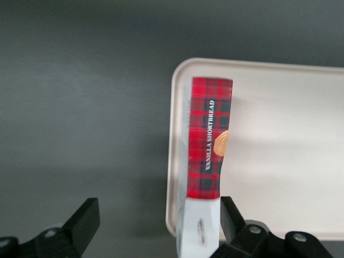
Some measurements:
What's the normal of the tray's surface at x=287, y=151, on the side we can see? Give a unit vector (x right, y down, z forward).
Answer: x=0.06, y=0.09, z=-0.99
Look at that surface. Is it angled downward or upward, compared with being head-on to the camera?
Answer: down
